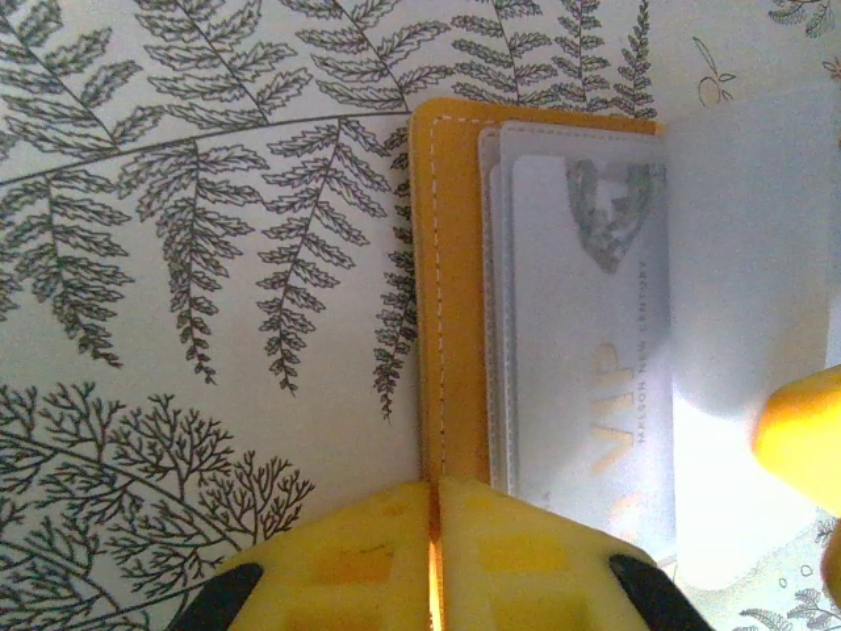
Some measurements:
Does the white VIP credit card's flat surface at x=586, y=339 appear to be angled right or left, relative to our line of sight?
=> right
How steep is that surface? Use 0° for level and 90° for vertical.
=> 3°
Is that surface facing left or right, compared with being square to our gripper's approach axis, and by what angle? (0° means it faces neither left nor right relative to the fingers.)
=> 27° right
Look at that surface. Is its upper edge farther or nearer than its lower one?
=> nearer
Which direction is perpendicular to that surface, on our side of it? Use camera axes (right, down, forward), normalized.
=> (0.42, 0.08, -0.90)
